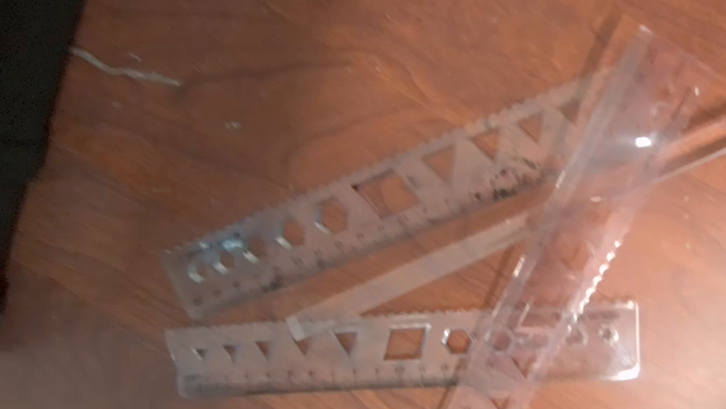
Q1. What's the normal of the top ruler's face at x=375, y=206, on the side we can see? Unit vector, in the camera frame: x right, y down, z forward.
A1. x=-0.50, y=0.10, z=-0.86

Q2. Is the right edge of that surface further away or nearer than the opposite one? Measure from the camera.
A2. Nearer

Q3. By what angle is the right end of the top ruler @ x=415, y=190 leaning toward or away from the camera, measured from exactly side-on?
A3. Toward by 30°

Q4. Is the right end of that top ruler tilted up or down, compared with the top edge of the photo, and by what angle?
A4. Up by 23°

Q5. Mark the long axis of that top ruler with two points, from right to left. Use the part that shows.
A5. x=596, y=113 and x=175, y=293

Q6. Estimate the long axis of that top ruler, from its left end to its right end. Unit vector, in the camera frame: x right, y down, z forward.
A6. x=0.79, y=-0.36, z=-0.50

